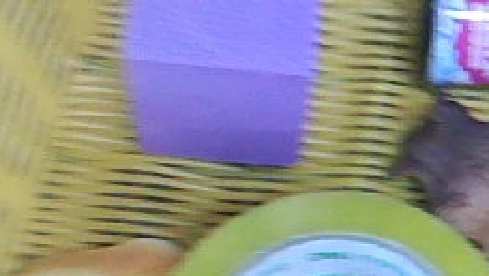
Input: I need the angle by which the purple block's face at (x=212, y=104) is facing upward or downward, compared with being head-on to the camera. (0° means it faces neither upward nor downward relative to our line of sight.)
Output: down by 56°
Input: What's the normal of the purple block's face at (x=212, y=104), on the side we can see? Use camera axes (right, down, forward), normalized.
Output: [-0.07, 0.85, -0.53]
